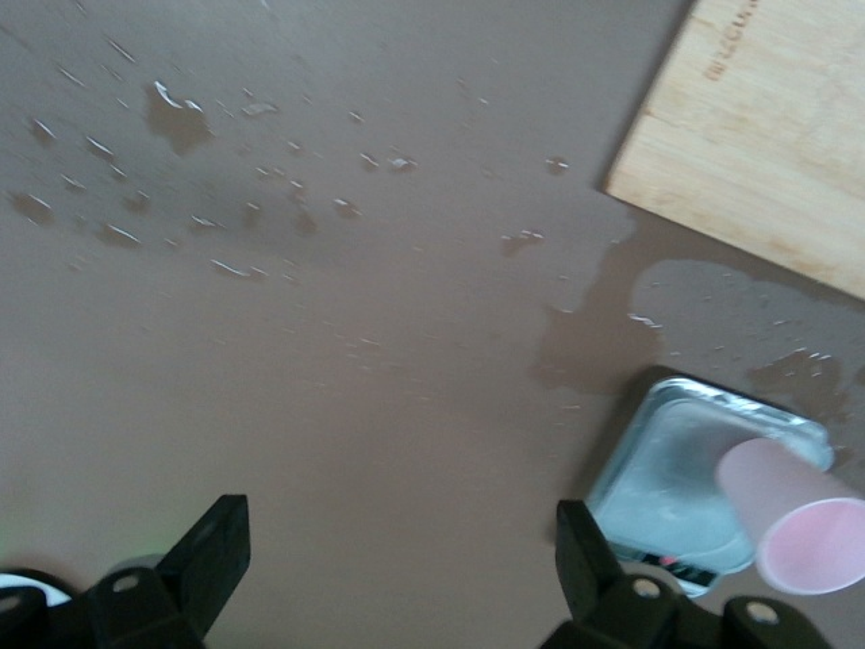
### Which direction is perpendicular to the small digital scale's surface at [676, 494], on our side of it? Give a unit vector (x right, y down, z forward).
(-0.07, 0.39, -0.92)

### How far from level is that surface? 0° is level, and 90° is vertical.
1°

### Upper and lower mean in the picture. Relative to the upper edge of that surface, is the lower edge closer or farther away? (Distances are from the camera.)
farther away

